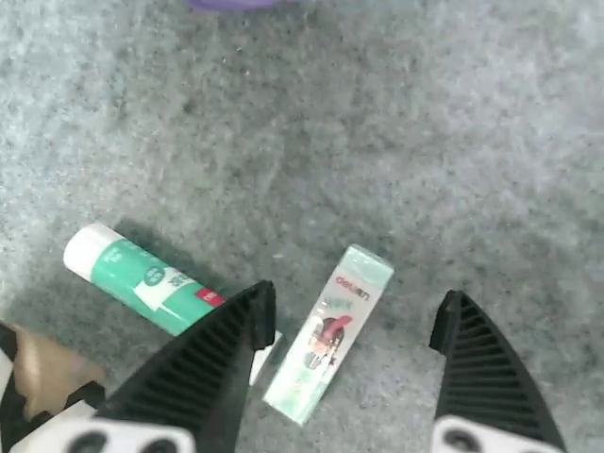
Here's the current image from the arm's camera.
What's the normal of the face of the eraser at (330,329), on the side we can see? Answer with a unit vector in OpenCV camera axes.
(-0.20, 0.04, -0.98)
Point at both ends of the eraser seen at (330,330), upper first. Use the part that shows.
(374,254) and (282,413)
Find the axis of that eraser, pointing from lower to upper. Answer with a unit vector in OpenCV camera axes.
(0.47, -0.87, -0.15)
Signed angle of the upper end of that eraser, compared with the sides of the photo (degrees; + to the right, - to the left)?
30
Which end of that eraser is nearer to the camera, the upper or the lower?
Upper
